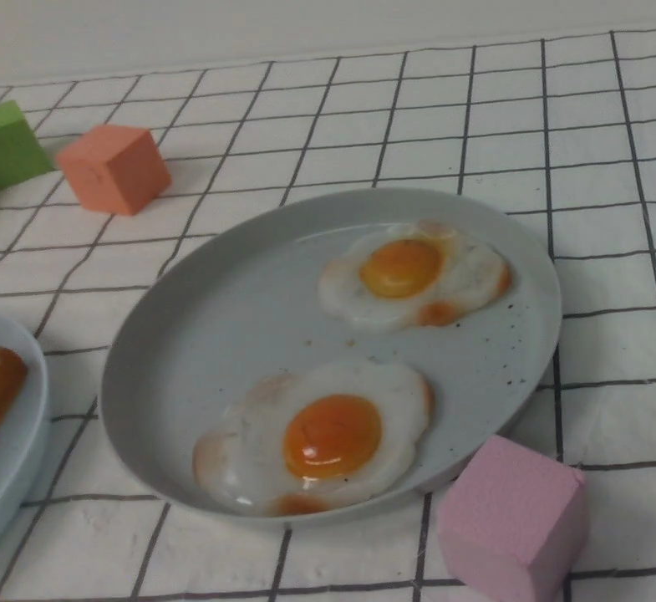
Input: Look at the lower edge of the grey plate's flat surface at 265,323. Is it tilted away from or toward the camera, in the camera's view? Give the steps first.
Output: Normal (right, down, forward): [-0.25, -0.76, -0.60]
Result: Toward the camera.
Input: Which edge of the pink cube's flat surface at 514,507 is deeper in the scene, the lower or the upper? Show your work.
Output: Normal (right, down, forward): [-0.29, -0.72, -0.63]
Result: The upper edge.
